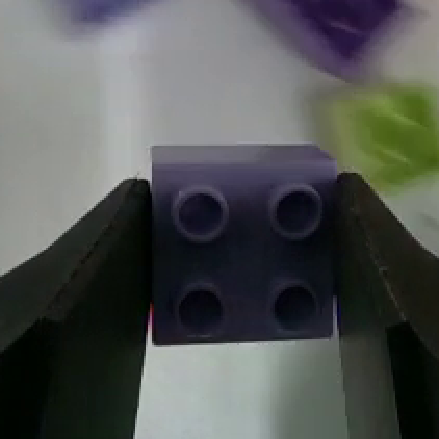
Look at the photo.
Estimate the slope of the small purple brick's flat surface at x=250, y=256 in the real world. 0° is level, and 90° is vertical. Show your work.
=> Normal (right, down, forward): x=0.09, y=0.19, z=-0.98
Up: x=0.24, y=0.06, z=-0.97
Result: 12°
